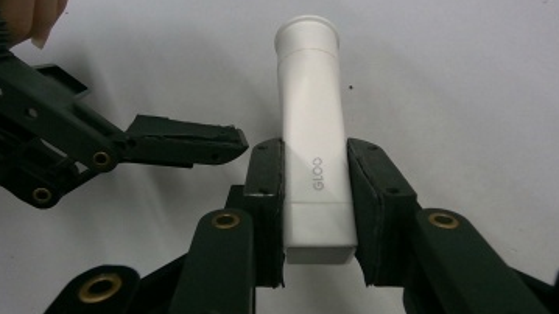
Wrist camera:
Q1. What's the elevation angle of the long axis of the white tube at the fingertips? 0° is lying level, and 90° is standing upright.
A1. 1 degree.

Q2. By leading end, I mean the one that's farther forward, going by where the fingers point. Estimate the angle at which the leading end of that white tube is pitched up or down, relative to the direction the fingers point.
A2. 41 degrees up.

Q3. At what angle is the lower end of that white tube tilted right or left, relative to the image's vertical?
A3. 3 degrees right.

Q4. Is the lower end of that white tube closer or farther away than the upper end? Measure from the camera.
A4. Closer.

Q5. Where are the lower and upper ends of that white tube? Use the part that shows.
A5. [320, 264] and [306, 15]

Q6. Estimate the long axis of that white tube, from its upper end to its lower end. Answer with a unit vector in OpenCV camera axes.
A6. [0.00, 0.87, -0.49]

